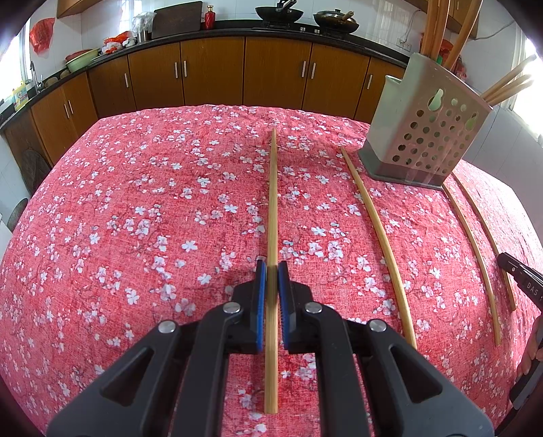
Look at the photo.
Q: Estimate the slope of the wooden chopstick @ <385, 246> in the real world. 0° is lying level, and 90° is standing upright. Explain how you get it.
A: Ends: upper <341, 147>; lower <412, 350>
Axis, lower to upper (right, down, forward): x=-0.05, y=-0.78, z=0.62
Up: x=0.10, y=-0.61, z=-0.79
Result: 1°.
